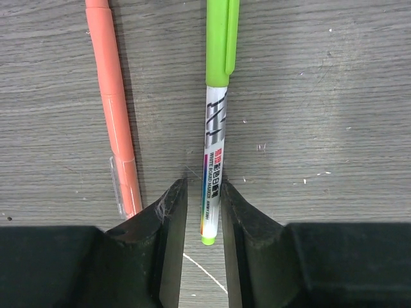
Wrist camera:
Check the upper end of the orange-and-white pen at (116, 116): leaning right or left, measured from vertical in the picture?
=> left
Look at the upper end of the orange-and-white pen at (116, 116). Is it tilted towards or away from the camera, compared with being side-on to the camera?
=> towards the camera
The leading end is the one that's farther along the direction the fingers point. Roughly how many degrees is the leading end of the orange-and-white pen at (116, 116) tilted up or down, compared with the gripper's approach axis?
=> 66° up
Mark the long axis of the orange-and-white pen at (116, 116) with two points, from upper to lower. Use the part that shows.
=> (96, 0) and (134, 216)
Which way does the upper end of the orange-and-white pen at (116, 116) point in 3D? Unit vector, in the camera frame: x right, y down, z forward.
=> x=-0.02, y=-0.90, z=-0.44
